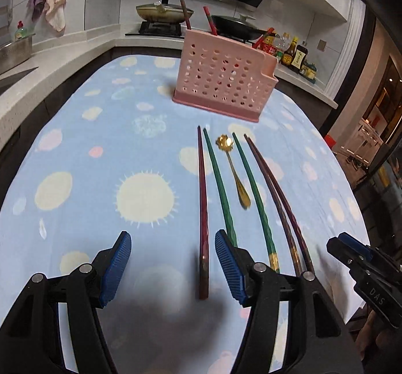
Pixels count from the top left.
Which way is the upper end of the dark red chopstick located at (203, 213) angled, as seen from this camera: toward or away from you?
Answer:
away
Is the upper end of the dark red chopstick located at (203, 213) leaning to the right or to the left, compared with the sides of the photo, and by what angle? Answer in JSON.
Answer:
{"direction": "left", "degrees": 1}
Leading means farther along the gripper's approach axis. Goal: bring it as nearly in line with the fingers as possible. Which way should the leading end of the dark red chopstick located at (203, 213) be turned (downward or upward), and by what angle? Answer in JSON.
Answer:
{"turn": "down", "degrees": 39}
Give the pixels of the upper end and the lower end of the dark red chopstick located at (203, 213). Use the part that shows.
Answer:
(198, 126) and (203, 299)
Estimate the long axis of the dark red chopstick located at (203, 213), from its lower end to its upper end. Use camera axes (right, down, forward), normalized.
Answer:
x=-0.03, y=-0.82, z=0.58
